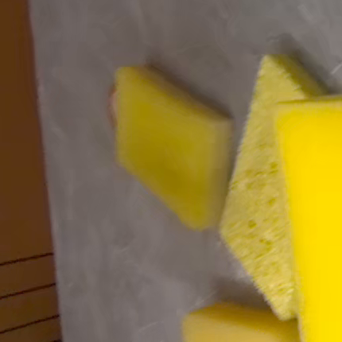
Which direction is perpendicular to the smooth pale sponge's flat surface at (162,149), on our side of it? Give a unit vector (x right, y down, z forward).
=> [-0.90, 0.13, -0.42]
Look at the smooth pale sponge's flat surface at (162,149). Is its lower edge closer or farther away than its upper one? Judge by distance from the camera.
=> farther away
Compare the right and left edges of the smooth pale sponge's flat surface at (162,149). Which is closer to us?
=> right
